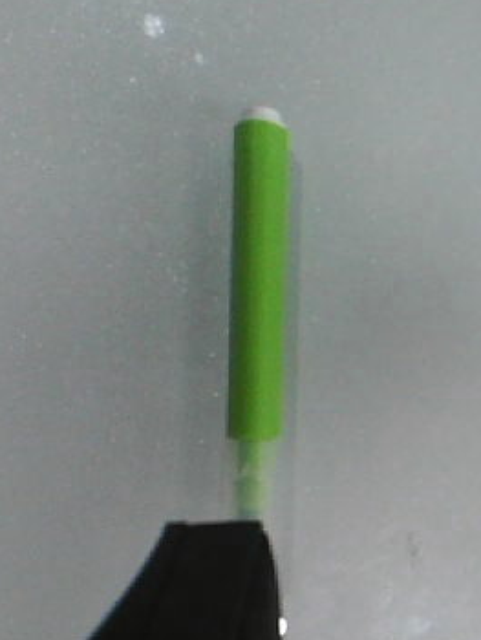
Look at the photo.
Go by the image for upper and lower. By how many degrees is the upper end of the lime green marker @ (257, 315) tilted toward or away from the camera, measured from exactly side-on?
1 degree away

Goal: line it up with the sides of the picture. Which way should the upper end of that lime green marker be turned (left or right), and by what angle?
Turn it 2 degrees left

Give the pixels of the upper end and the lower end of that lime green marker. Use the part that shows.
(262, 108) and (251, 518)

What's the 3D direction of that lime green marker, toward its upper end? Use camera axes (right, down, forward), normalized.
(0.03, -1.00, 0.02)

